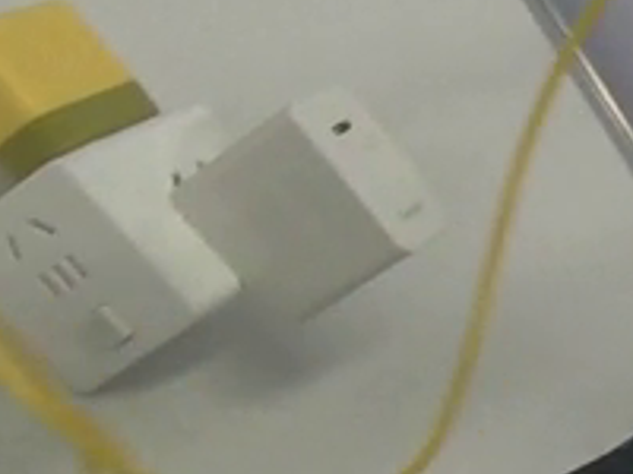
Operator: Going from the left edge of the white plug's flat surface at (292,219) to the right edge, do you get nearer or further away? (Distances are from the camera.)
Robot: Nearer.
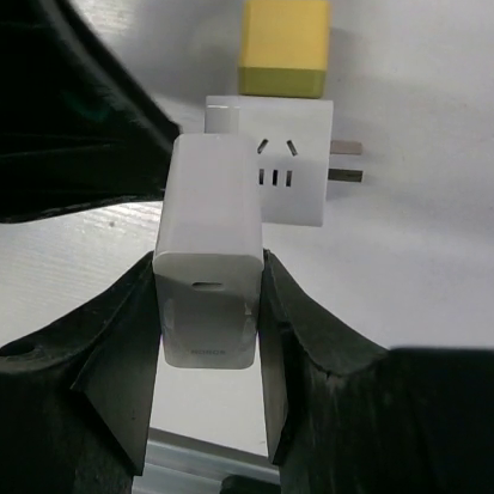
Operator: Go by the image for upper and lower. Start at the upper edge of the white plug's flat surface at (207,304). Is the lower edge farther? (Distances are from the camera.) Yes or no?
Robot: Yes.
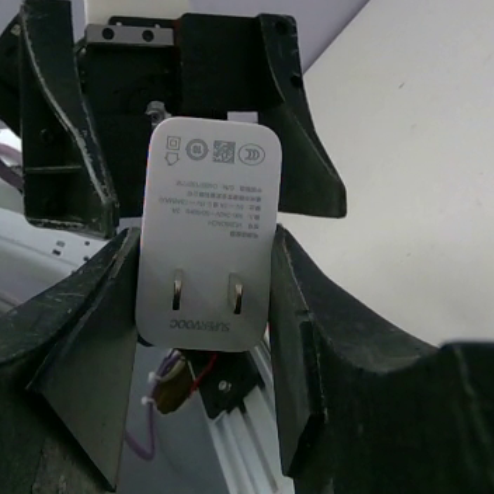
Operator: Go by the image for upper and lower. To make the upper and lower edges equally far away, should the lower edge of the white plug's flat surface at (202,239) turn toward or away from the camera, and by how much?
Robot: Turn it toward the camera by 6°.
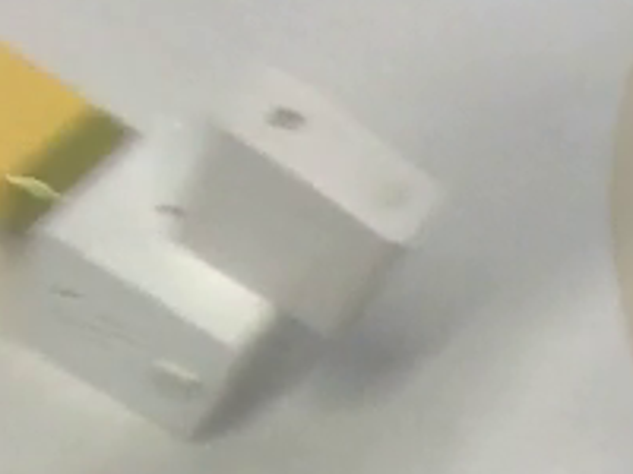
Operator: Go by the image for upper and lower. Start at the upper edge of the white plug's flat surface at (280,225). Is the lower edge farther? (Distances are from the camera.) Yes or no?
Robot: Yes.
